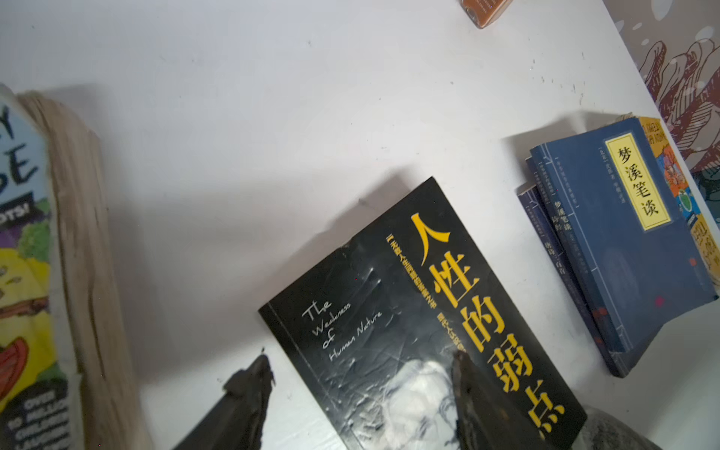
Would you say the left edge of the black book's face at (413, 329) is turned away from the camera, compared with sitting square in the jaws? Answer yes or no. no
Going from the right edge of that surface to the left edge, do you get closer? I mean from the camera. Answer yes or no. yes
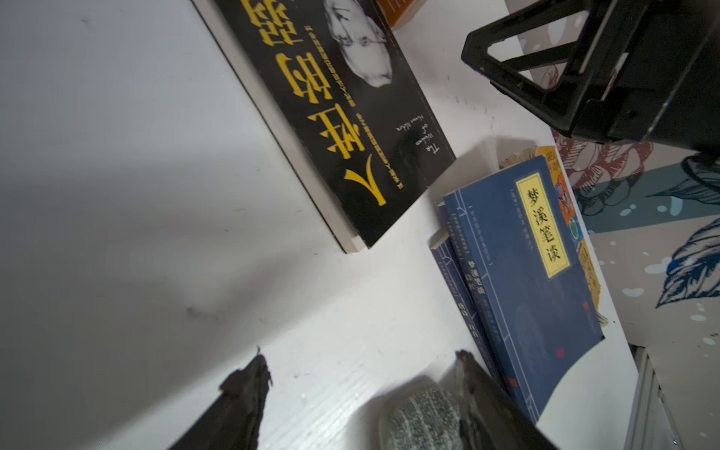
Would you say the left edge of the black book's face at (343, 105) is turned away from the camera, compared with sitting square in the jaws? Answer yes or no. no
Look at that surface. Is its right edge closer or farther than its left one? farther
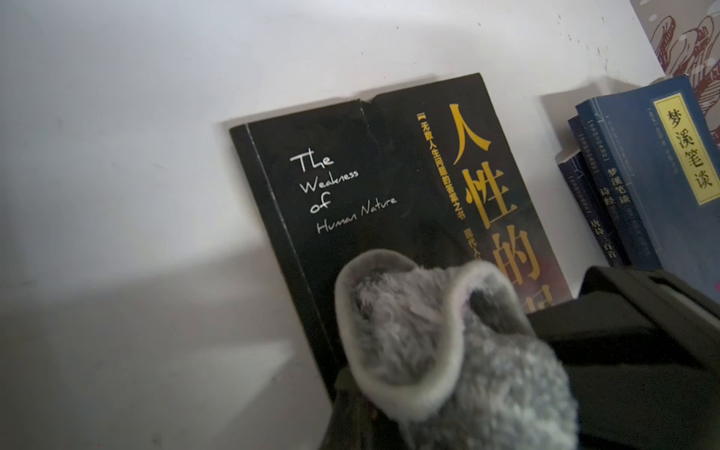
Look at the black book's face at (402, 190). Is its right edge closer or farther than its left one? farther
